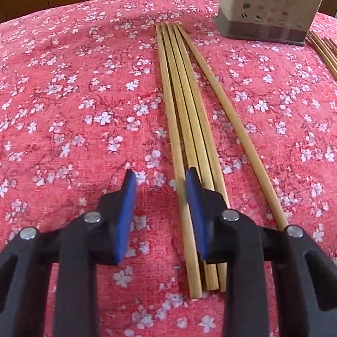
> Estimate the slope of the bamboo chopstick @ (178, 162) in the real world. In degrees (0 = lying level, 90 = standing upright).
0 degrees.
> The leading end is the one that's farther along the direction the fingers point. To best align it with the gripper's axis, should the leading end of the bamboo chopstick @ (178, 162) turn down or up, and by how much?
Turn it 39 degrees down.
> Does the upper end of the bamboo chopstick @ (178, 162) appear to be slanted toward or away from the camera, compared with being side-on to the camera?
Away.
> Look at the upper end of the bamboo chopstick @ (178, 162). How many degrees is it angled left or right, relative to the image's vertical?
8 degrees left.
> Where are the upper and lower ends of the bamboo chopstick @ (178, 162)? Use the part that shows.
(157, 24) and (195, 299)
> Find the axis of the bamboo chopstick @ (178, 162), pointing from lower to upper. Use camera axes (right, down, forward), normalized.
x=-0.10, y=-0.91, z=0.41
